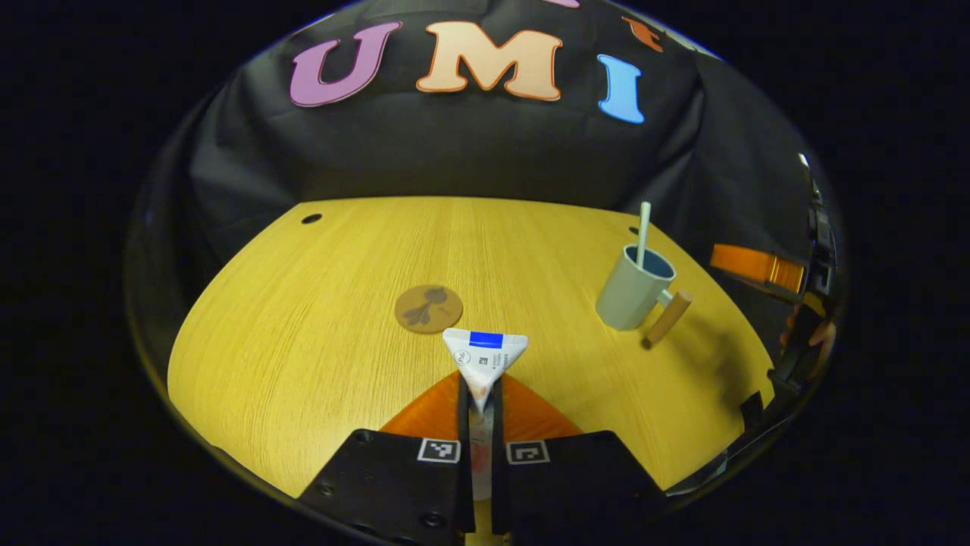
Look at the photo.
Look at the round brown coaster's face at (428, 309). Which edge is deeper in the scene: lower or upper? Upper
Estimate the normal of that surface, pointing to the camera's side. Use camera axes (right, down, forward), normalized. x=0.08, y=-0.77, z=-0.63
